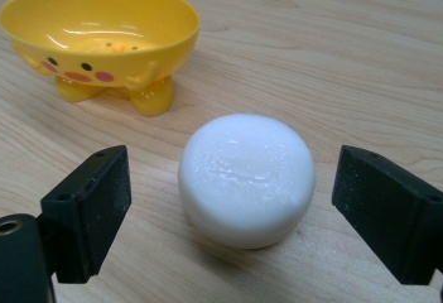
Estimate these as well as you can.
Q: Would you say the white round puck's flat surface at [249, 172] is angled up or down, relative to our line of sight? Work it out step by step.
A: Normal (right, down, forward): (0.02, -0.51, -0.86)
Result: Up
